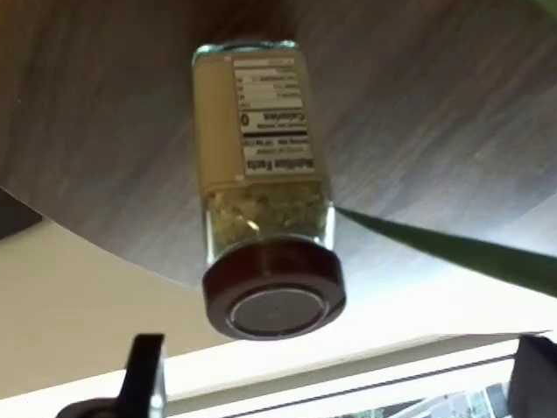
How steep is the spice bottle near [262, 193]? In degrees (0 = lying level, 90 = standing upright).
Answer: 84°
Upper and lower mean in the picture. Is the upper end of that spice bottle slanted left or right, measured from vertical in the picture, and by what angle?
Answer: Left by 7°
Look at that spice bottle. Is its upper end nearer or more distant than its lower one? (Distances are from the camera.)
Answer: More distant
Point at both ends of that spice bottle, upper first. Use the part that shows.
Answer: [244, 39] and [279, 338]
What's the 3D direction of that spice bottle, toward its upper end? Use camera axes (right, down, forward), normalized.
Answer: [-0.12, -0.85, 0.51]
